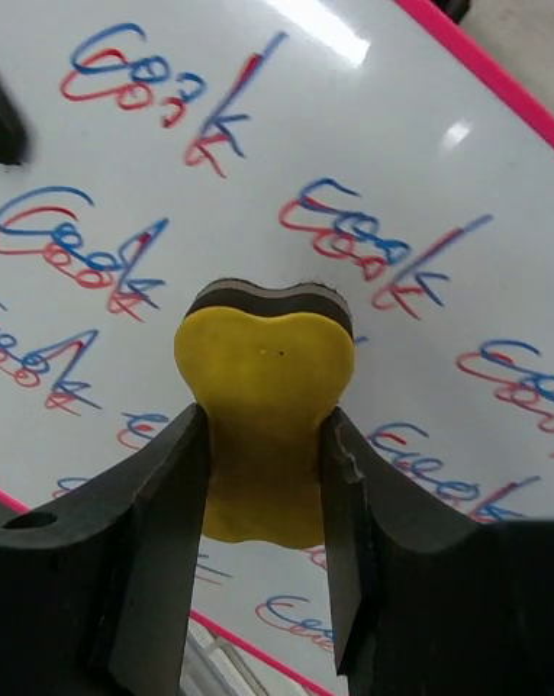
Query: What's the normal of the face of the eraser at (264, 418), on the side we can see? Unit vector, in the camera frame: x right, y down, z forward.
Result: x=-0.10, y=0.45, z=-0.89
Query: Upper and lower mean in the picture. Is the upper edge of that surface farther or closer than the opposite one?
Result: Closer.
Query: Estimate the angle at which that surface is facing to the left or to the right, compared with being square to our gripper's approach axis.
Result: 5° left.
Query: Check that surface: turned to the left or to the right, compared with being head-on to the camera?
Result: Left.
